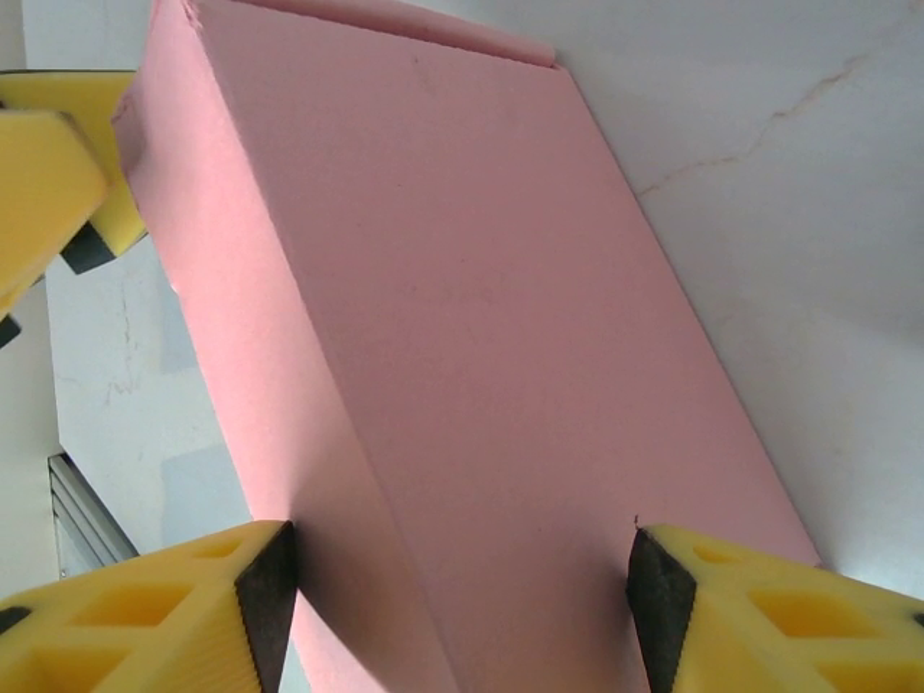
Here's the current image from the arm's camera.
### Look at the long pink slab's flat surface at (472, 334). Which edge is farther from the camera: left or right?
right

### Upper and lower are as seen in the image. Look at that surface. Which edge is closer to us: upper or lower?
lower

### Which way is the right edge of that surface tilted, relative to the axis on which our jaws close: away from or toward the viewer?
away

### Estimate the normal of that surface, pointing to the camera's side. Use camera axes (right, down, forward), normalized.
[0.58, -0.38, -0.72]

